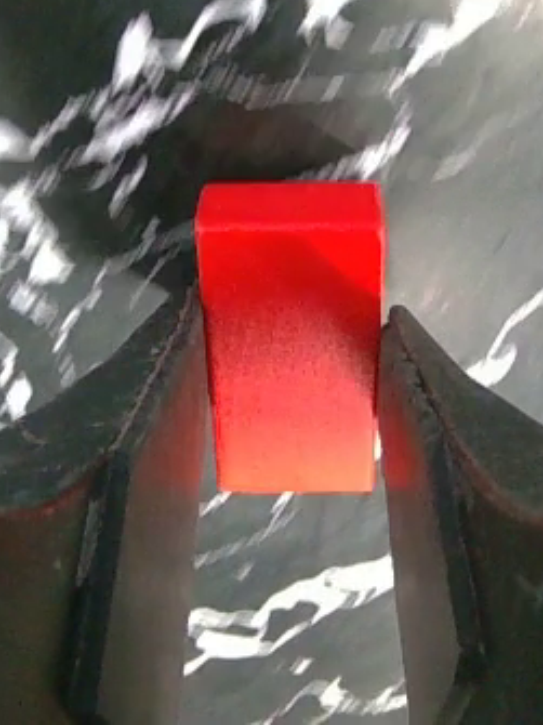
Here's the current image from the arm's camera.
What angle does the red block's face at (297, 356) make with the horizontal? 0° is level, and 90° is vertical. 9 degrees
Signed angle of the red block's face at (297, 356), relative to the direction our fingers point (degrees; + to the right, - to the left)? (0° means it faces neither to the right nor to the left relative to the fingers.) -2
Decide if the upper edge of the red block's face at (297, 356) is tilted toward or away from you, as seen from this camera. toward
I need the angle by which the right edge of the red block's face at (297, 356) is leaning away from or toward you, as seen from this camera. toward by 3 degrees
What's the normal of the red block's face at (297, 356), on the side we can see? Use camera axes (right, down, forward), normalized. (-0.07, 0.62, -0.78)
